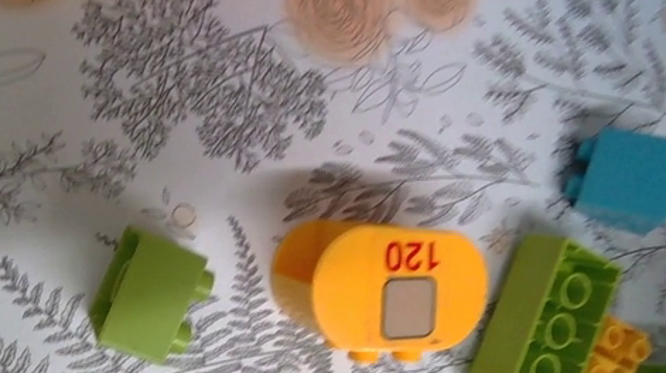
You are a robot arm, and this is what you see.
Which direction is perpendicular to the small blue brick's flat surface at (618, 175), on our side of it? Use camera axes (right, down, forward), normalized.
x=-0.22, y=-0.23, z=-0.95
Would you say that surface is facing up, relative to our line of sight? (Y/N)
Y
